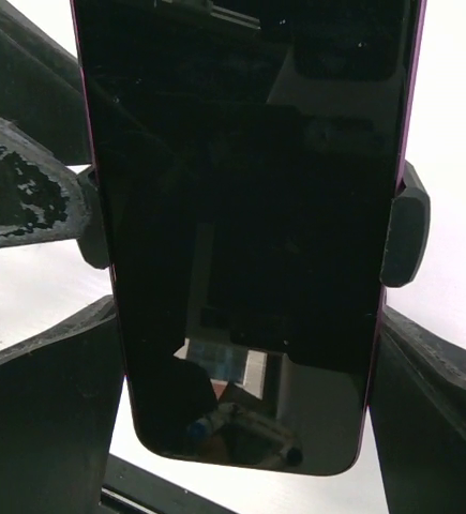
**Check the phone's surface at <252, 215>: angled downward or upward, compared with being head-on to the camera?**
Down.

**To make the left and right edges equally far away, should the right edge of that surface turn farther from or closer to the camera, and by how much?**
Turn it 4° farther from the camera.

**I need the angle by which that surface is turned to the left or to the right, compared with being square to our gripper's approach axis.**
4° left.

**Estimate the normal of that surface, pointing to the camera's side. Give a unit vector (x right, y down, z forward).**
(-0.10, 0.42, -0.90)

